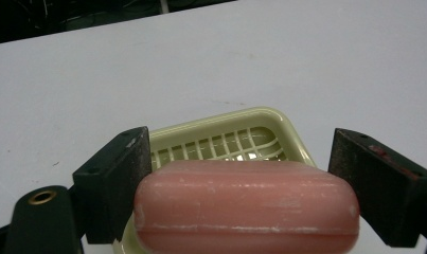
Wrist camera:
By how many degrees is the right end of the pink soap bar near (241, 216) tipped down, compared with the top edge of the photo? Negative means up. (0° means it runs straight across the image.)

4

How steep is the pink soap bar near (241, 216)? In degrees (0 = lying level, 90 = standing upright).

1°.

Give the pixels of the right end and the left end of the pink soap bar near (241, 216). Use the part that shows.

(361, 224) and (133, 208)

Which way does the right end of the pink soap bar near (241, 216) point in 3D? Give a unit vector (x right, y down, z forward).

(1.00, 0.06, -0.06)

